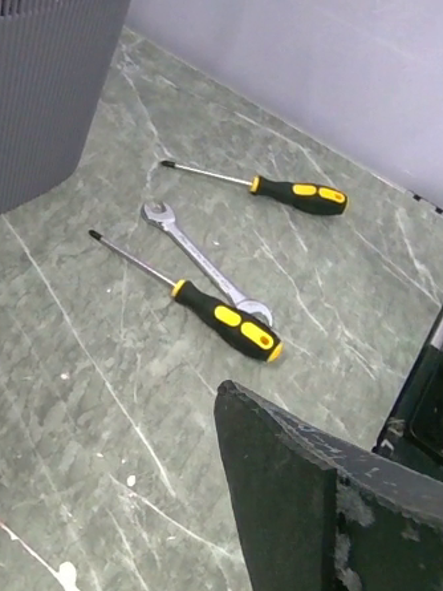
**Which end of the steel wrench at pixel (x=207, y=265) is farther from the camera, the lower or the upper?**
The upper end

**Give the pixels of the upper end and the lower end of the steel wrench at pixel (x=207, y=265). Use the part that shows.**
(x=146, y=202) and (x=269, y=329)

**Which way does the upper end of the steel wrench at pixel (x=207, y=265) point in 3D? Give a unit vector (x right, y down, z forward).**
[-0.66, -0.71, 0.25]

